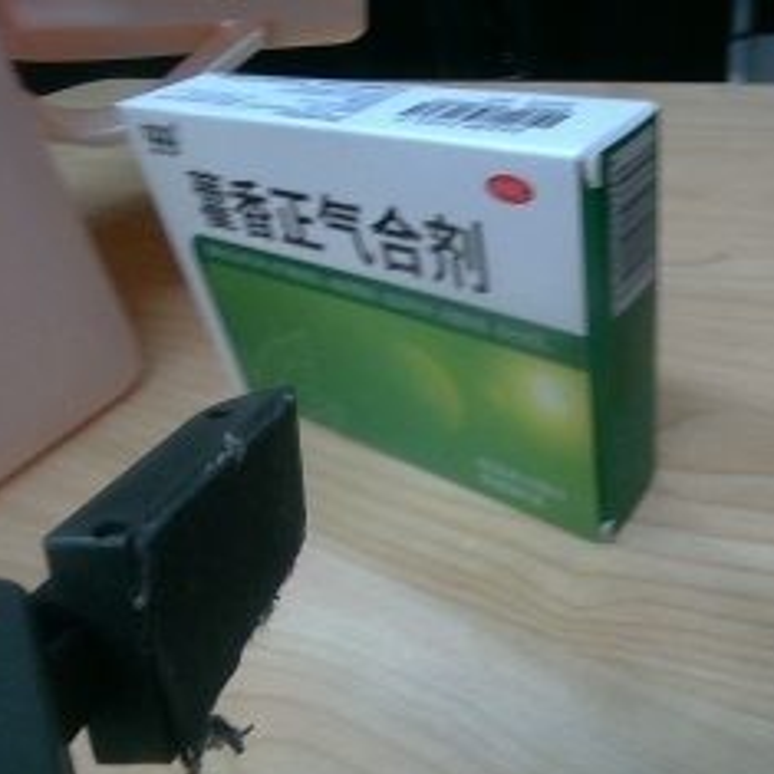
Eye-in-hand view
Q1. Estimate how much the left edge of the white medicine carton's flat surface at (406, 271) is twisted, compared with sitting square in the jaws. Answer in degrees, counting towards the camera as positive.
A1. -33

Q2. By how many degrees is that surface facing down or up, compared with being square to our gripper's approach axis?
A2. 22 degrees down

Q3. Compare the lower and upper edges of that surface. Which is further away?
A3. lower

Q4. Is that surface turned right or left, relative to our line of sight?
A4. left

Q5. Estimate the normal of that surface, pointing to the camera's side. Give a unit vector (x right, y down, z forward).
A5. (-0.65, 0.53, -0.55)

